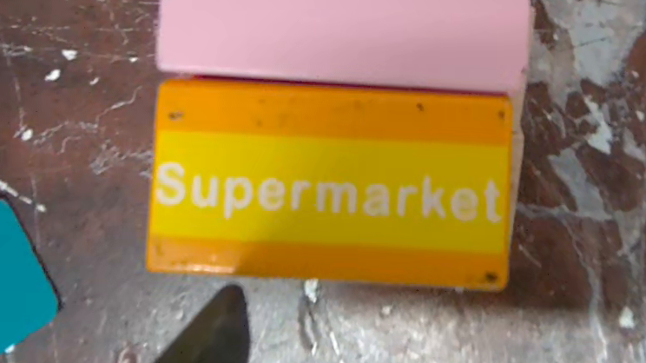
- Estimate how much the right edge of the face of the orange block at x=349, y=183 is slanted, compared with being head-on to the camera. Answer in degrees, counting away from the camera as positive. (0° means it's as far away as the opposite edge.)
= -12
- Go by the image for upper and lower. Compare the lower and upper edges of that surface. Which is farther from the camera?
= The lower edge.
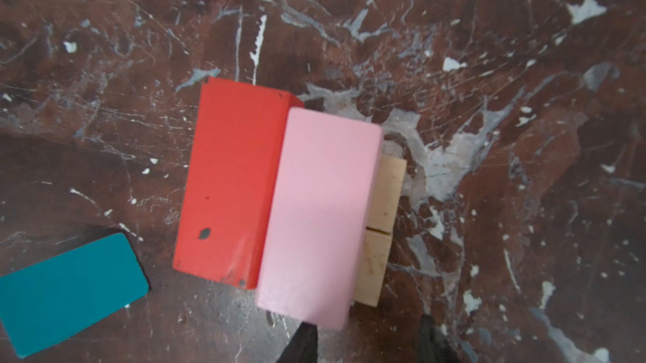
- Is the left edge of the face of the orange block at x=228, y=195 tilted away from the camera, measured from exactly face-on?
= Yes.
